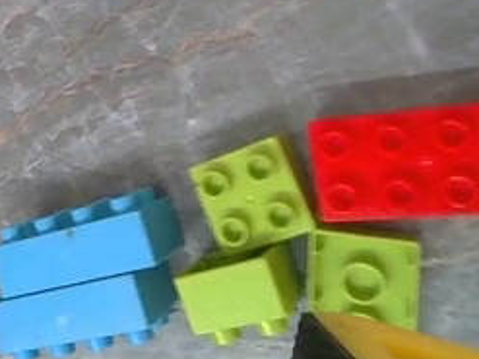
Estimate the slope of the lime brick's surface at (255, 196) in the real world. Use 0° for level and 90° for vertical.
1°.
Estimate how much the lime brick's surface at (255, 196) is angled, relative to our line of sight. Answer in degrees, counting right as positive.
-14
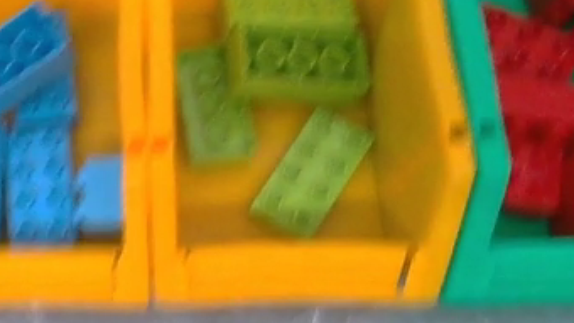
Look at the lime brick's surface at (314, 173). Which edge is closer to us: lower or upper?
The lower edge.
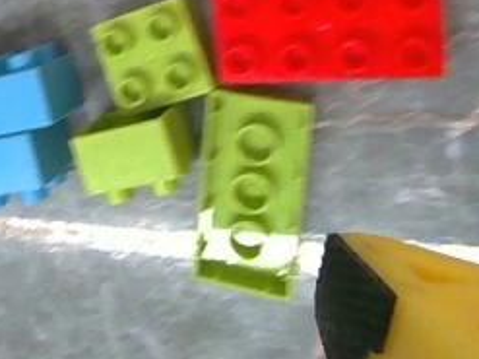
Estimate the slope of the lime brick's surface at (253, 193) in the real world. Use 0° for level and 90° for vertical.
6°.
